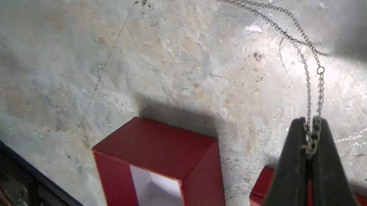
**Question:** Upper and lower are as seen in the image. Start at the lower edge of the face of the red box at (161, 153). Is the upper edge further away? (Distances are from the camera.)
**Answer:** Yes.

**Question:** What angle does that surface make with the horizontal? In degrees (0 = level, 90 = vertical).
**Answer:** 86°.

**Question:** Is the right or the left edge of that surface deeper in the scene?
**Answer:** The left edge.

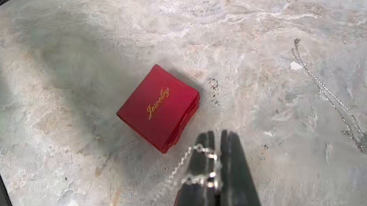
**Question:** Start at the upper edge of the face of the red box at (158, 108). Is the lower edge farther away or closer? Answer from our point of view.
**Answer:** Closer.

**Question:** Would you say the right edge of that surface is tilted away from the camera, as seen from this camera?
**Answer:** No.

